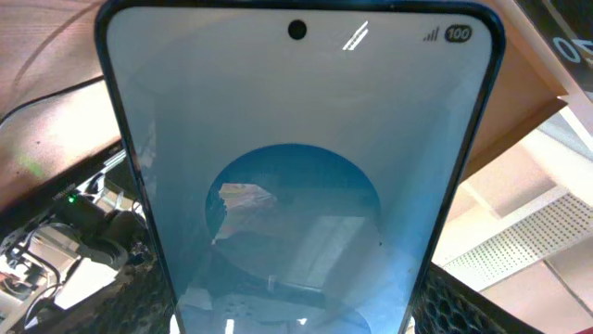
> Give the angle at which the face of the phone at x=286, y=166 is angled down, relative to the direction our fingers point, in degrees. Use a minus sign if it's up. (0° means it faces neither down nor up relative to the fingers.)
2
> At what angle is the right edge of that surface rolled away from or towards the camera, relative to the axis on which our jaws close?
towards by 1 deg
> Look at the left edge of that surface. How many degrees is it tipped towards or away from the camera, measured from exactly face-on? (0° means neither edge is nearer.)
away by 3 deg
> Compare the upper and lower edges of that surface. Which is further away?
lower
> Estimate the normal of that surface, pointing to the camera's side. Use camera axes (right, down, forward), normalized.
x=-0.02, y=0.47, z=-0.88
